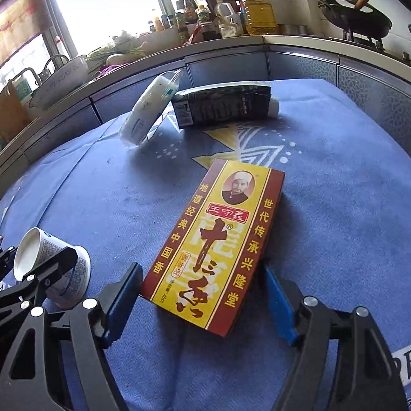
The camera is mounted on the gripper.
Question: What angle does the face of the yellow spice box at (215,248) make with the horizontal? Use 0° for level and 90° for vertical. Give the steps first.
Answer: Normal (right, down, forward): x=-0.20, y=-0.56, z=-0.80
Up: x=-0.24, y=-0.61, z=-0.76
Result: 4°.

